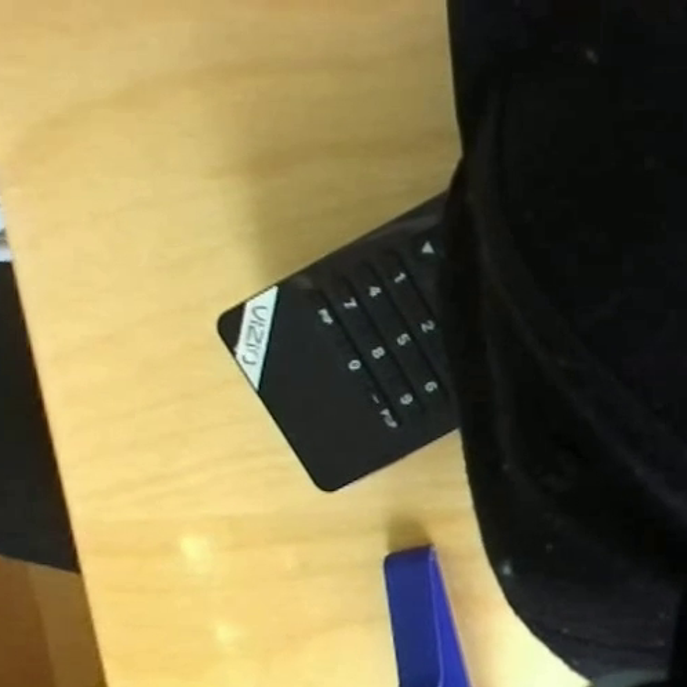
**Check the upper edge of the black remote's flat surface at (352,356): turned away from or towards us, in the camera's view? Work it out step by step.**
Normal (right, down, forward): x=-0.39, y=0.13, z=-0.91
Result: Towards.

